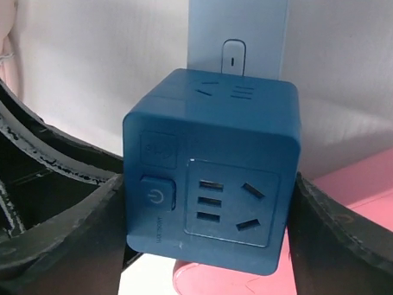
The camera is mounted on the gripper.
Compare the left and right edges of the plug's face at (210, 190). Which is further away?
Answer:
Left
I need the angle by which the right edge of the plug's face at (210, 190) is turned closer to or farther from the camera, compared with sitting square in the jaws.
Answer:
11 degrees closer
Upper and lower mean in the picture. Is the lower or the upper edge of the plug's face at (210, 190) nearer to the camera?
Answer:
Upper
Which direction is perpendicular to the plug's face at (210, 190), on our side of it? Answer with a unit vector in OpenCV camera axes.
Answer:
x=-0.22, y=0.35, z=-0.91
